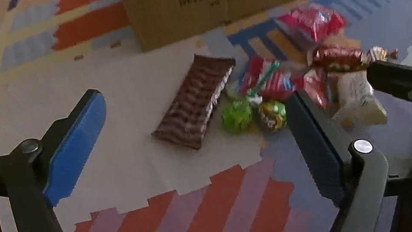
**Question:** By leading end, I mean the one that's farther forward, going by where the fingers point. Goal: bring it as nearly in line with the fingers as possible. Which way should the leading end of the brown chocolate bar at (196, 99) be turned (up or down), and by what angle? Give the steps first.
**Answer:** Ends: upper (219, 51); lower (171, 145)
Axis, lower to upper (right, down, forward): [0.39, -0.84, 0.38]
Fingers: [-0.05, -0.58, 0.81]
Result: Turn it 31 degrees down.

